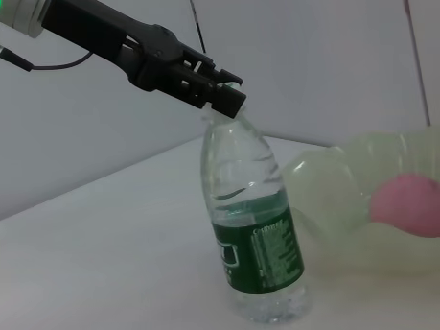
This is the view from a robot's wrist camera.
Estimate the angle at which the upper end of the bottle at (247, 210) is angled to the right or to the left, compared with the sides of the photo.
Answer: 15 deg left.
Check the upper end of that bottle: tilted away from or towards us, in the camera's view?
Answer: Towards.
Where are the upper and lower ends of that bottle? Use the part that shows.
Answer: (219, 106) and (279, 324)
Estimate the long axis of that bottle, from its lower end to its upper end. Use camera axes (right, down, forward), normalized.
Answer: (-0.25, -0.95, -0.21)
